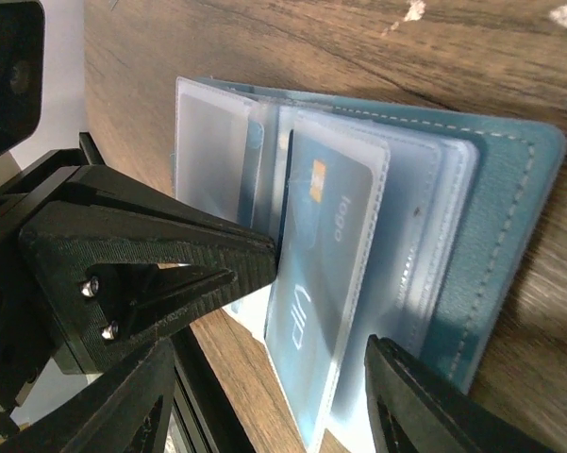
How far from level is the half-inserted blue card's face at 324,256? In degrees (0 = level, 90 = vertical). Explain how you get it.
Normal (right, down, forward): x=-0.91, y=0.01, z=-0.41
Up: x=-0.80, y=0.11, z=-0.59
Result: 13 degrees

